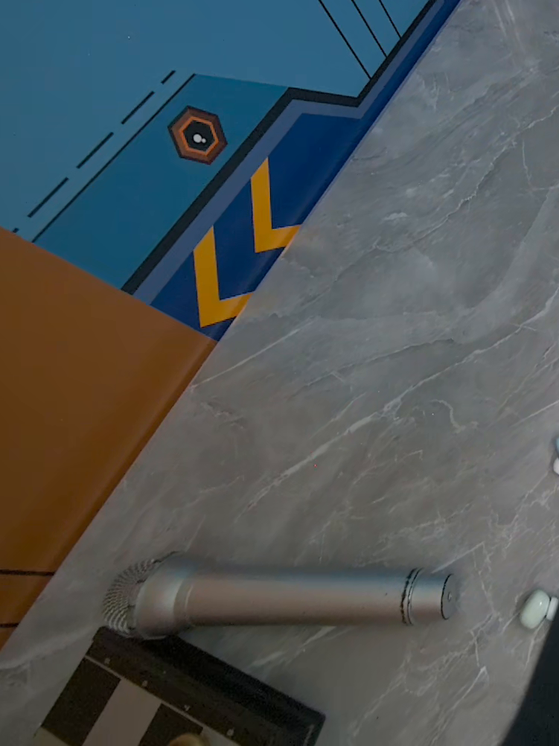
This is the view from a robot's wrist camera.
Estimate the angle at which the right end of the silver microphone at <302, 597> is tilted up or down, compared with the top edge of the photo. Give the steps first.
Ends: right <456, 599>; left <105, 594>
Result: down by 1°
